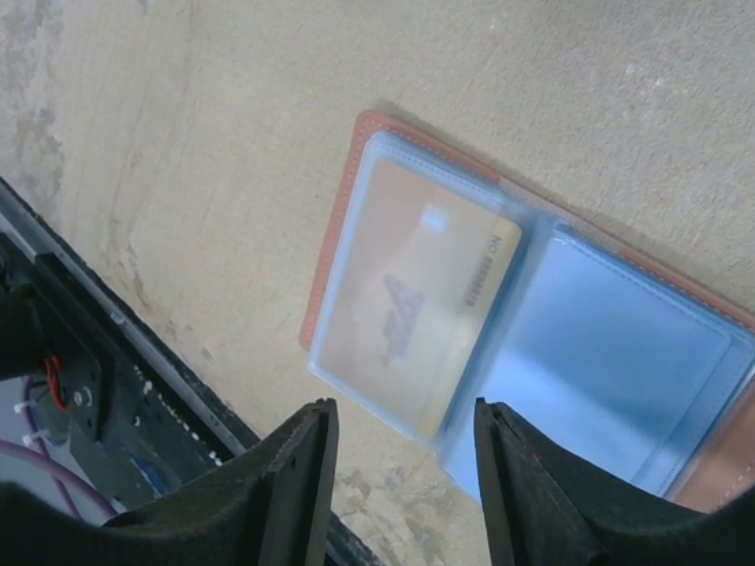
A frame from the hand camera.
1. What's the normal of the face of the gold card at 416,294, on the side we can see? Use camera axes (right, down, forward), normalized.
[-0.59, 0.22, -0.78]
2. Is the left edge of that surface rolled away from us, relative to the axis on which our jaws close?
Yes
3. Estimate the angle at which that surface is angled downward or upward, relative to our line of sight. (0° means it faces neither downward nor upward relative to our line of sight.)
Downward by 16 degrees
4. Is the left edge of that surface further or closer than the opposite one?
Further
